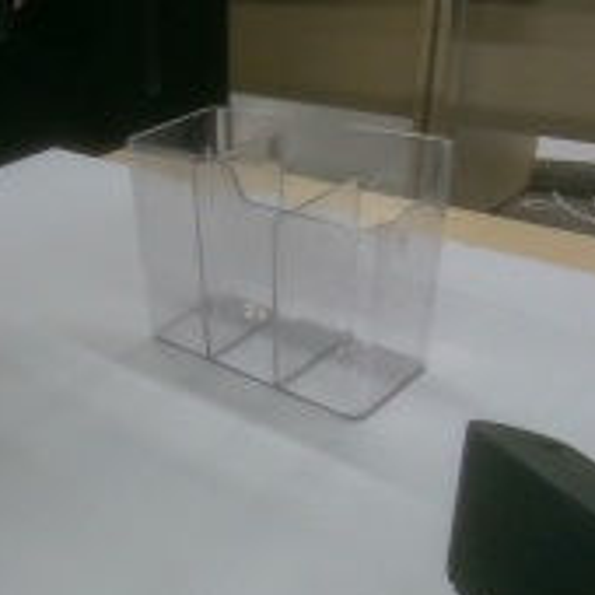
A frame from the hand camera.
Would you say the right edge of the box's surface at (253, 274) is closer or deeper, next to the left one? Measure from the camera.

Closer

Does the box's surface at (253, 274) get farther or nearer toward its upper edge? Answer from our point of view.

Nearer

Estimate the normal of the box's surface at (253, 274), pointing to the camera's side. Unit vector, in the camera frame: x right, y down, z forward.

x=-0.59, y=0.40, z=-0.70

